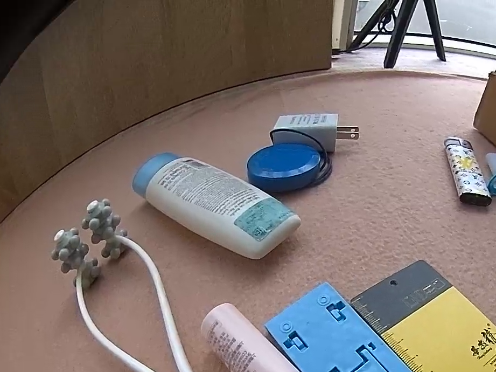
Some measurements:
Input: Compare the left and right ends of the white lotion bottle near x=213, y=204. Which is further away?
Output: the left end
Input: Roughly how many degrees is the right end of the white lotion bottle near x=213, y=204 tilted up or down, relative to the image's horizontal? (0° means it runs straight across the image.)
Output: down by 28°
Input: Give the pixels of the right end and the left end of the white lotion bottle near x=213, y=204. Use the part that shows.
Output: x=287, y=246 and x=139, y=165
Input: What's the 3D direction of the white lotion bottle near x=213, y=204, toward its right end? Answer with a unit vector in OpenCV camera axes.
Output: [0.69, 0.36, -0.62]
